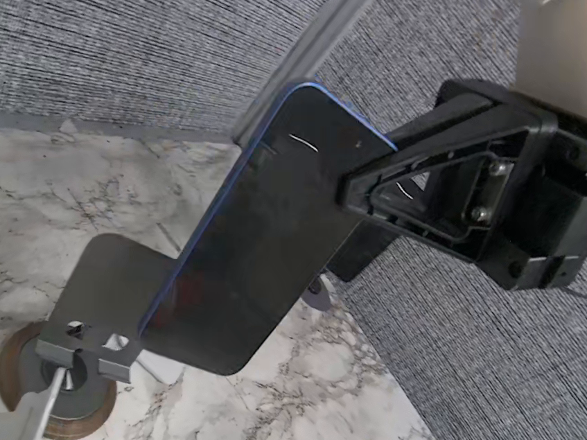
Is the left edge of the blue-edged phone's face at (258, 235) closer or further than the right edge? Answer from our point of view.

closer

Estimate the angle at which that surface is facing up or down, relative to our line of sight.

37° down

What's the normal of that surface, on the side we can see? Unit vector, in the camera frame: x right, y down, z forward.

(0.26, 0.57, -0.78)

